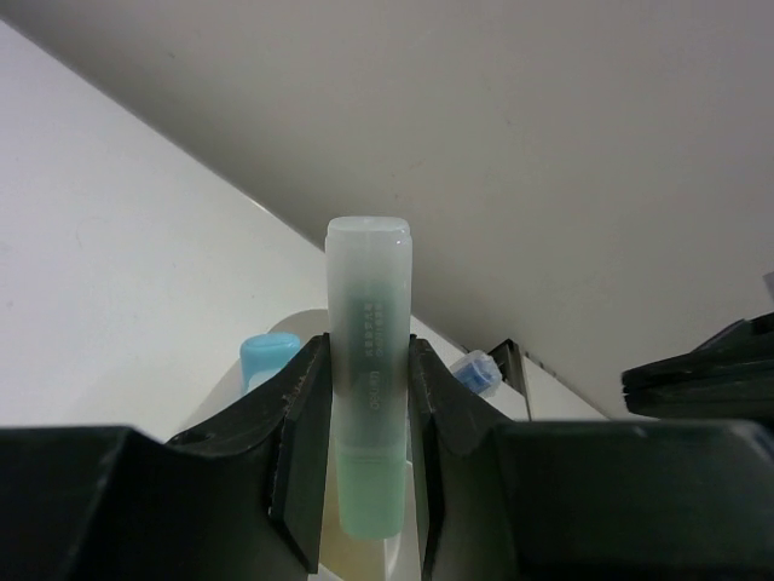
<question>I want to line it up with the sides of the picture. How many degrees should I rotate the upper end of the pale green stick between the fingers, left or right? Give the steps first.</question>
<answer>Ends: upper x=375, y=216; lower x=364, y=539
Result: turn it 2° left</answer>
